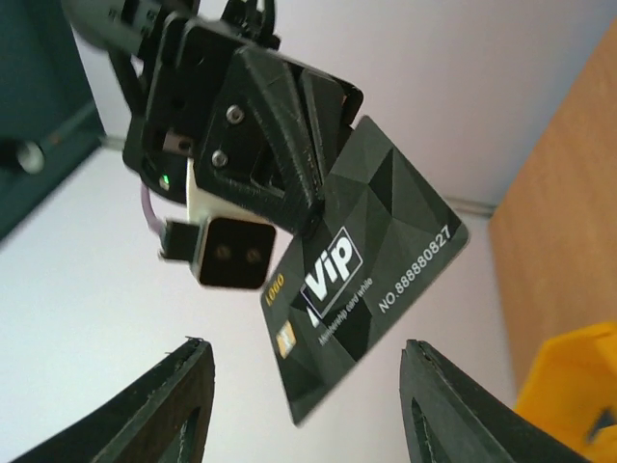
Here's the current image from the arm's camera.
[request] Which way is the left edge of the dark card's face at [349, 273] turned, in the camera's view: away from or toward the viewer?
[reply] away
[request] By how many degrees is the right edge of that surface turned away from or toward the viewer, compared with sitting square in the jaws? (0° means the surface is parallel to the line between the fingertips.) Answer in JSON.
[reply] {"direction": "toward", "degrees": 53}
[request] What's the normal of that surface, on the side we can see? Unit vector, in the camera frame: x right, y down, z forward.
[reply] [-0.80, -0.11, -0.59]
